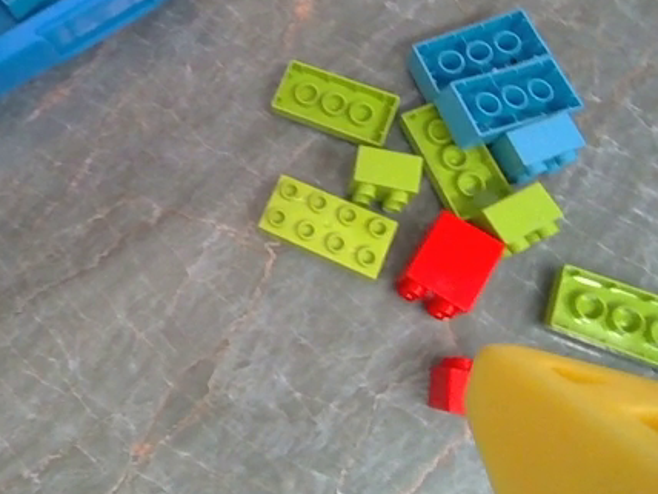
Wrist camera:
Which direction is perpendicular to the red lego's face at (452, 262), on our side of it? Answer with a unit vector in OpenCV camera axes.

[0.10, -0.18, -0.98]

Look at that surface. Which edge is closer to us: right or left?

the left edge

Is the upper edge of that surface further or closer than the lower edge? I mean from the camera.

further

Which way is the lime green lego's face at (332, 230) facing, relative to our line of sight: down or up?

up

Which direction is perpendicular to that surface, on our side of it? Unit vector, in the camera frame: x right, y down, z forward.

[0.10, -0.17, -0.98]

